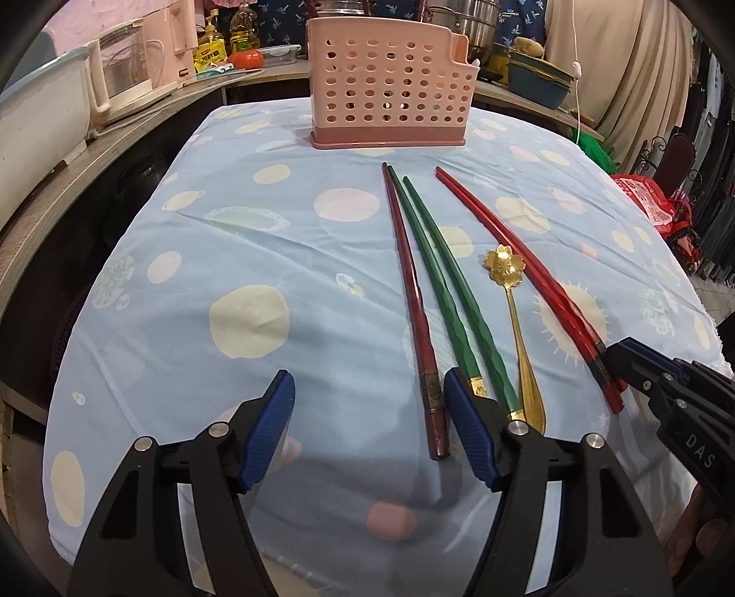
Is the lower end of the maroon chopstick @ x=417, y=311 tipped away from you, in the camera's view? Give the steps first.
Ends: lower x=440, y=460; upper x=384, y=163
Axis, upper to lower (right, down, forward): x=0.06, y=0.80, z=-0.60
Result: No.
